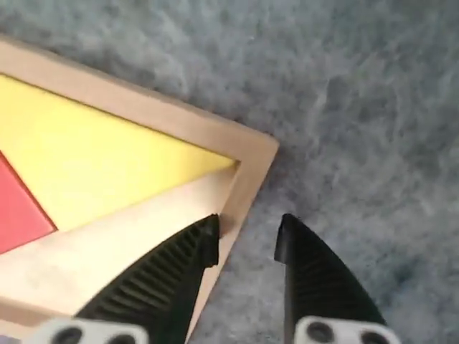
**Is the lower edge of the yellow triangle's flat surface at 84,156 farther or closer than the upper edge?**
Farther

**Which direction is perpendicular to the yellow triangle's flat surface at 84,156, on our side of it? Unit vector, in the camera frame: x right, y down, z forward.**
x=-0.03, y=0.41, z=-0.91

